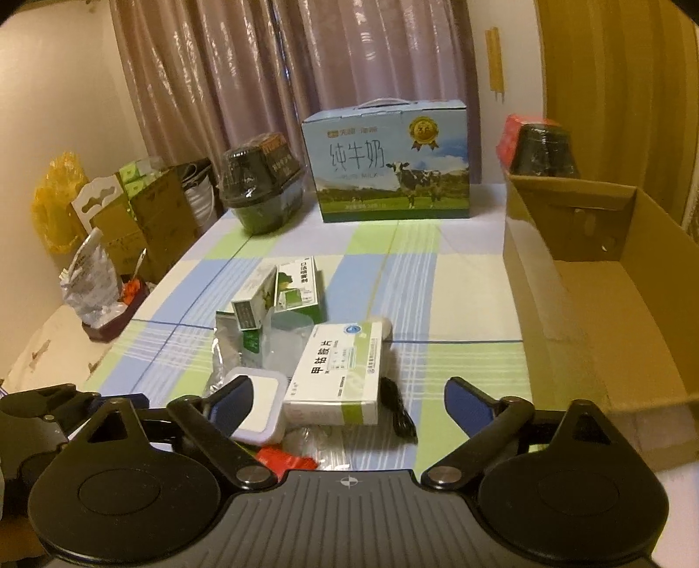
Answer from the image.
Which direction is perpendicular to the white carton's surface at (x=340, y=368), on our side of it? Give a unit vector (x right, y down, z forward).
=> (-0.12, -0.92, -0.36)
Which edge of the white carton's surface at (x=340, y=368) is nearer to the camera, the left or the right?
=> Right.
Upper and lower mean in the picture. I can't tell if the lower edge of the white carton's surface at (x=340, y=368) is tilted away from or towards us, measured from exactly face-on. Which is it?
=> Towards.
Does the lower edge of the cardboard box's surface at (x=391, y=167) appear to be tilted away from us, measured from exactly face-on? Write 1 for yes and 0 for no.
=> 1
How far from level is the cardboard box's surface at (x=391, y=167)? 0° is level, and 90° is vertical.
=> 89°.
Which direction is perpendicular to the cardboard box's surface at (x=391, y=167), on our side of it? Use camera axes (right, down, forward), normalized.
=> (-0.21, 0.62, -0.76)
